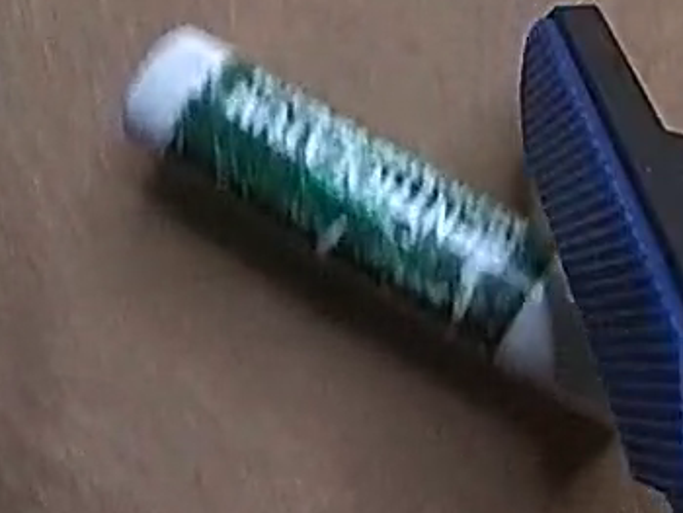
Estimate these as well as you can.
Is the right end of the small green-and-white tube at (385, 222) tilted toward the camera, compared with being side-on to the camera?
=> yes
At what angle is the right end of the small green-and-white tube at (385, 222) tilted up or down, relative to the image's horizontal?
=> down by 34°
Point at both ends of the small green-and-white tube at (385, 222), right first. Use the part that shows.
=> (630, 375) and (146, 55)
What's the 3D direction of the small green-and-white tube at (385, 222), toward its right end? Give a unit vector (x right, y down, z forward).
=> (0.79, 0.57, -0.22)
